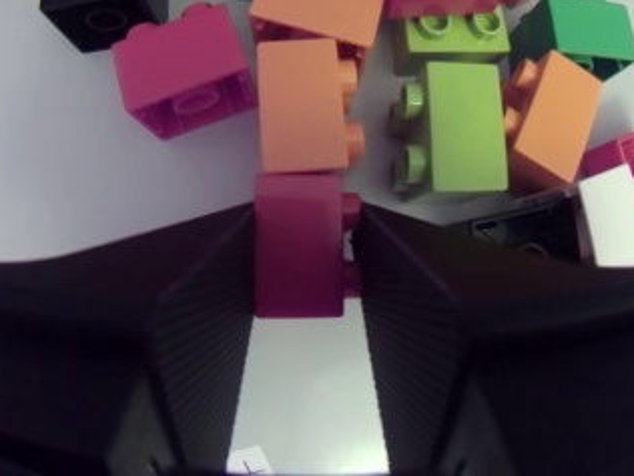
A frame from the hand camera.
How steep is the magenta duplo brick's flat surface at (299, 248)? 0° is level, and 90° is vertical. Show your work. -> Normal (right, down, forward): [-0.03, 0.20, -0.98]
Up: [0.04, -0.01, -1.00]
Result: 13 degrees.
